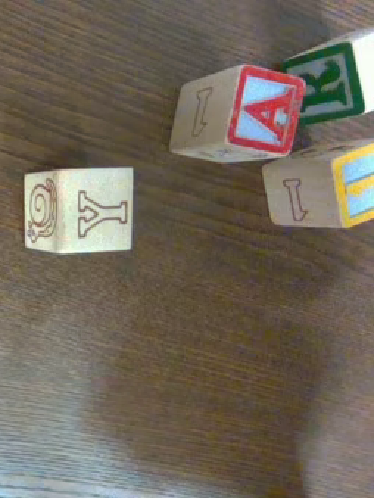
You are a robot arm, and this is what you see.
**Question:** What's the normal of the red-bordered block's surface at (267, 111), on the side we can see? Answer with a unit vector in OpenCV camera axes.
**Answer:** x=0.63, y=0.11, z=-0.77

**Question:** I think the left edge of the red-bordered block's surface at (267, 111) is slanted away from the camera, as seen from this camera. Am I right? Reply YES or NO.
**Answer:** NO

